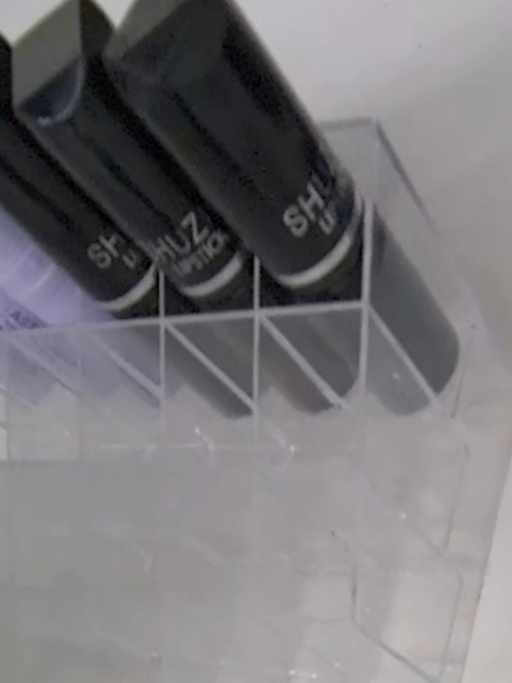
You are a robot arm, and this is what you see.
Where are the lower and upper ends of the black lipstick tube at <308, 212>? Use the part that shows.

<459, 370> and <123, 19>

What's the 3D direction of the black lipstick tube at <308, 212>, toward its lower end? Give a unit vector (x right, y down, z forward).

(0.69, 0.47, 0.54)

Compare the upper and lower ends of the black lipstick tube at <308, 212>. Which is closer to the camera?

Upper

